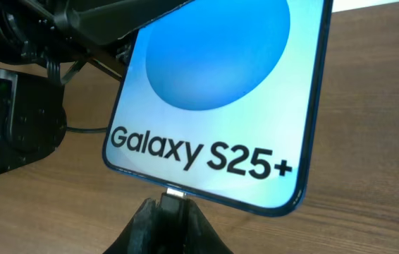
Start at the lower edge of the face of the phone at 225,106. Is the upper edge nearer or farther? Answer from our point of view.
farther

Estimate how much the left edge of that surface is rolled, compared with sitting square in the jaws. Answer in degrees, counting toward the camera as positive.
-29

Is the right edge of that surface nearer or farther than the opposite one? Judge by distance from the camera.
nearer

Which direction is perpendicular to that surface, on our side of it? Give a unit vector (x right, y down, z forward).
x=-0.38, y=-0.26, z=-0.89

